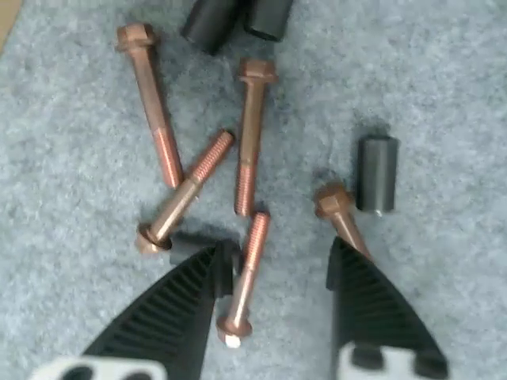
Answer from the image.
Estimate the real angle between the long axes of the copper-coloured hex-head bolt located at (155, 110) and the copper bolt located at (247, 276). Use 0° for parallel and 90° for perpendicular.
27°
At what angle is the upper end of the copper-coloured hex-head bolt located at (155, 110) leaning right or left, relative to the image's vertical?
17° left
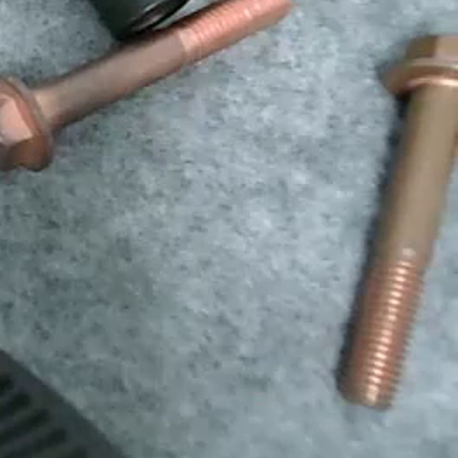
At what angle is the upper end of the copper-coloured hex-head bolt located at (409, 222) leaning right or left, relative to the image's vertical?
13° right
